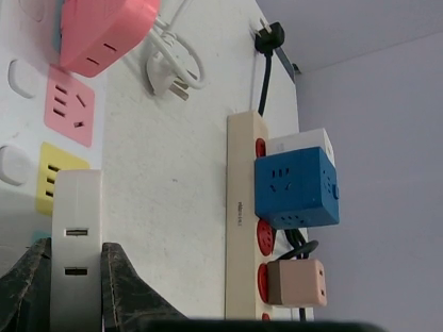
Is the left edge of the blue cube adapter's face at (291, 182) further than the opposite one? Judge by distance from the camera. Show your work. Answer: Normal (right, down, forward): [-0.46, -0.37, -0.81]
Result: yes
